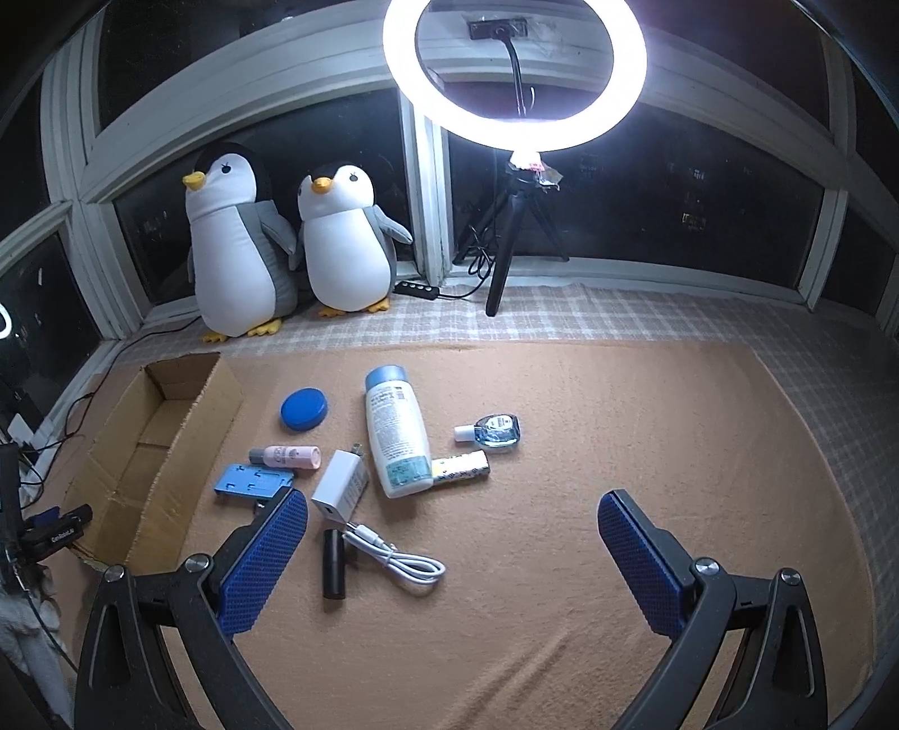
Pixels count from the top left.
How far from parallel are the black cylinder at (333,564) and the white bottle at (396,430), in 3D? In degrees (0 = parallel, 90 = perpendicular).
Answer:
7 deg.
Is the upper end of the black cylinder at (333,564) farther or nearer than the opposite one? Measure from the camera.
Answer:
Farther.
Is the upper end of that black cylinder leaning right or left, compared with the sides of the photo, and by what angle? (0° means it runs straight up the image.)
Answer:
Left by 1 deg.
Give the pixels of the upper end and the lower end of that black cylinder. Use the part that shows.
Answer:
(333,529) and (335,599)
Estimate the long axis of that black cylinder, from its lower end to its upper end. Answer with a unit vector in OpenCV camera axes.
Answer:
(-0.15, -0.67, 0.73)
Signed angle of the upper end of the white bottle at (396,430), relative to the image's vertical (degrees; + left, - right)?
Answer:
11
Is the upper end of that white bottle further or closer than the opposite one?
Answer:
Further.
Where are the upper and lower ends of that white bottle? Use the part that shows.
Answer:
(384,365) and (410,494)
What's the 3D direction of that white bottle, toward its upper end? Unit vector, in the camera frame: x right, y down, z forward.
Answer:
(-0.25, -0.60, 0.76)
